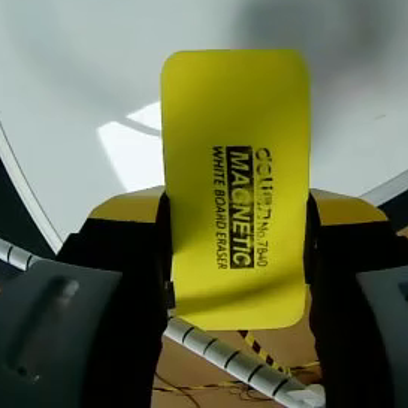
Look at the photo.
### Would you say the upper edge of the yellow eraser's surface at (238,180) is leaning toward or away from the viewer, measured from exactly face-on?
toward

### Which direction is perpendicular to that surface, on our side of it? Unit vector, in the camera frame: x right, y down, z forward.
x=-0.10, y=0.29, z=-0.95

